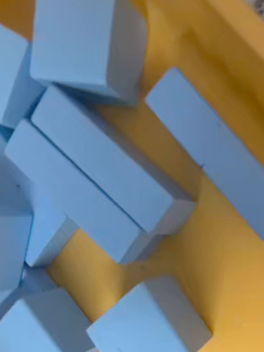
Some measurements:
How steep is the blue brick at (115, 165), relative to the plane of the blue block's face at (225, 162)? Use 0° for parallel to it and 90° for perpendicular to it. 4 degrees
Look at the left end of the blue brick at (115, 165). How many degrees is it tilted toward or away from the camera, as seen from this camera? Away by 23 degrees
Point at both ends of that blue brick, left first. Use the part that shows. (39, 99) and (183, 224)
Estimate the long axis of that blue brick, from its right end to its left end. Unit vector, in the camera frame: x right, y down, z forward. [-0.74, -0.58, 0.35]
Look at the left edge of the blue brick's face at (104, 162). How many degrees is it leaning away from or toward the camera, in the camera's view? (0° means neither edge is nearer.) Away by 27 degrees
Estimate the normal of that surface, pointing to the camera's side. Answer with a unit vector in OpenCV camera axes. [-0.39, -0.09, -0.91]
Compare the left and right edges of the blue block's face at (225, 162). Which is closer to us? Right
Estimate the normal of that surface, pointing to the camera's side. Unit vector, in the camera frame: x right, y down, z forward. [-0.38, 0.06, -0.92]
